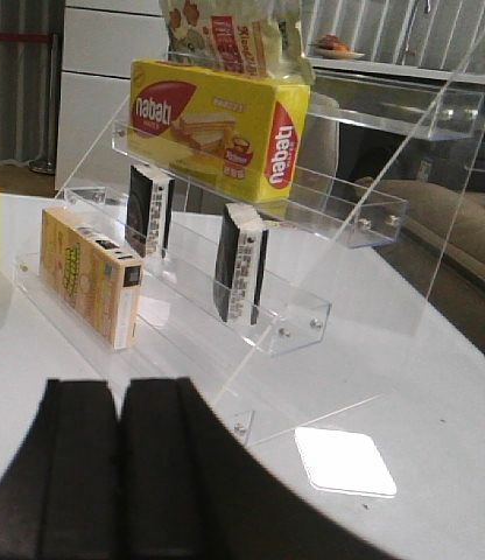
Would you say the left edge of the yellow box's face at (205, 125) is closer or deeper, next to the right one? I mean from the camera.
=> deeper
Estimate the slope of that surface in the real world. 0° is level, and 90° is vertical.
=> 88 deg
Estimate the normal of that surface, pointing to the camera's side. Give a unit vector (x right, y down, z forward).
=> [-0.71, 0.18, -0.68]
